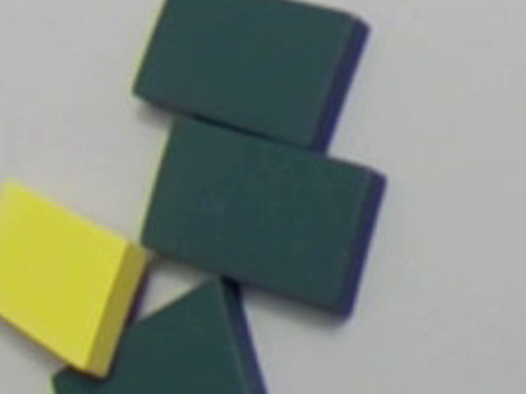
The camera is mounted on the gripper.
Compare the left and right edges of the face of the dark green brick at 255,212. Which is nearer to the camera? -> Right
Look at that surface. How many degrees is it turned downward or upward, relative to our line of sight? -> Up by 13 degrees
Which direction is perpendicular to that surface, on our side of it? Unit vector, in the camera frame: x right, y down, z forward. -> (-0.56, -0.20, -0.80)
